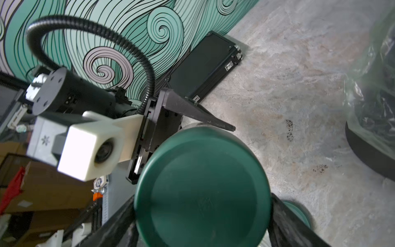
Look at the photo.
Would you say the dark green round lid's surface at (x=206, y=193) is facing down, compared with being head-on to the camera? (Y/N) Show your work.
Normal (right, down, forward): x=-0.04, y=0.08, z=-1.00
Result: Y
